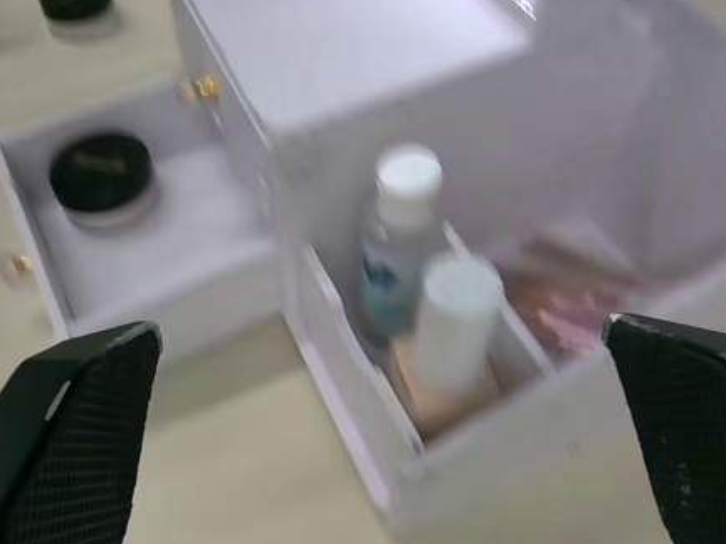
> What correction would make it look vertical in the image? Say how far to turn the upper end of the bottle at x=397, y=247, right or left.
turn it 11° left
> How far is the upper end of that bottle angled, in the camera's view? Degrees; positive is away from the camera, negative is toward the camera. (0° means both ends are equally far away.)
-42
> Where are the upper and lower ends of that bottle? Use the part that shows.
x=416, y=145 and x=378, y=346
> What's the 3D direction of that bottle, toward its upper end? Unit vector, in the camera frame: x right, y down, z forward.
(0.10, -0.72, -0.69)
